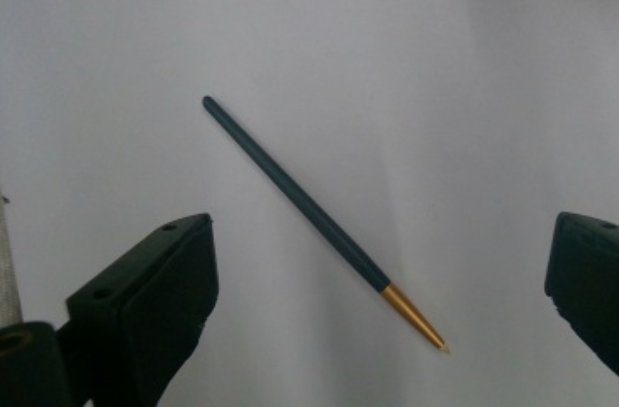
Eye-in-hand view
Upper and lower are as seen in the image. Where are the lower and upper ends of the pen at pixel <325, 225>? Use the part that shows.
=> <446, 351> and <203, 98>
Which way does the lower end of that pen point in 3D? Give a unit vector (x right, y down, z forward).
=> (0.69, 0.72, -0.06)
